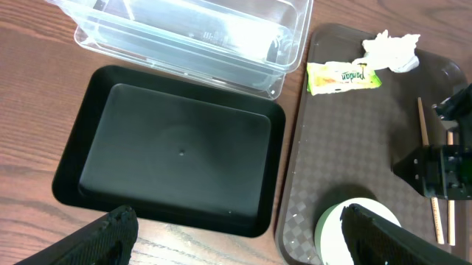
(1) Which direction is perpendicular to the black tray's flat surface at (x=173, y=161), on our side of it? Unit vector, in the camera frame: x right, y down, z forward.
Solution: (0.13, -0.22, -0.97)
